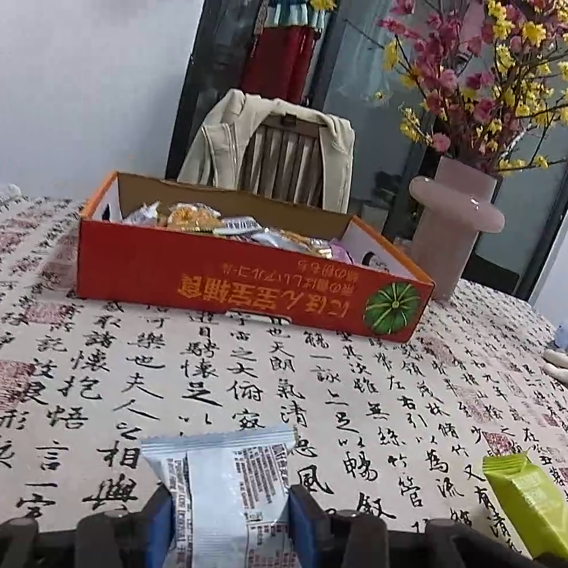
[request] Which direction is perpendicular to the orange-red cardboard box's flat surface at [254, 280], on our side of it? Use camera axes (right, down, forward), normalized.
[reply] x=0.21, y=0.47, z=-0.86
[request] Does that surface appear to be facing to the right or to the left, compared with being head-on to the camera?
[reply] to the right
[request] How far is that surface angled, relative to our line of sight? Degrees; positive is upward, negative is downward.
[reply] -28
